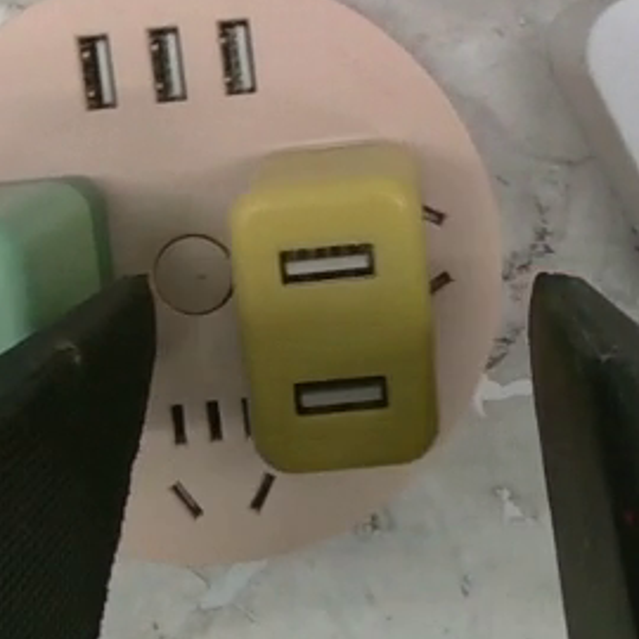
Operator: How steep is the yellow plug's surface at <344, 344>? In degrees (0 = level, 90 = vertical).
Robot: 10°
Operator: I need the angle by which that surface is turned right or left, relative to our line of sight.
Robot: 2° right
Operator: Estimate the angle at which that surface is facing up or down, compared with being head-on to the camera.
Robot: 26° down
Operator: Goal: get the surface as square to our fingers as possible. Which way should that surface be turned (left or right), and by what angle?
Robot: turn it 4° left
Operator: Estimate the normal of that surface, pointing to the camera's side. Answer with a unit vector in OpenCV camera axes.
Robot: x=0.01, y=0.41, z=-0.91
